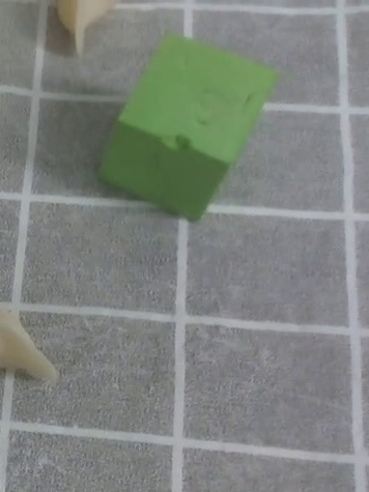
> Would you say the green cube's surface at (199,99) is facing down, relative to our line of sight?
no
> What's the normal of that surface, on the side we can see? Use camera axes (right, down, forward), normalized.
(0.22, -0.47, -0.86)
